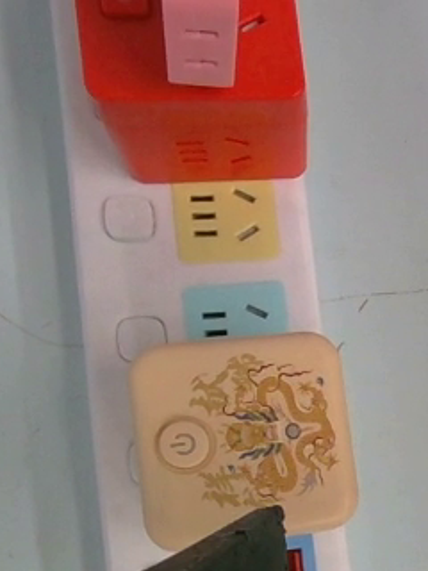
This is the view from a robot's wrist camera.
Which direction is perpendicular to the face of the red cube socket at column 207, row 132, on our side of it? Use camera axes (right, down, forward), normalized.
[0.10, 0.96, -0.27]

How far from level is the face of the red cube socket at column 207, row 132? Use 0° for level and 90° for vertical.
90°

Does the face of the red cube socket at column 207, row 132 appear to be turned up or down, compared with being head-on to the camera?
down

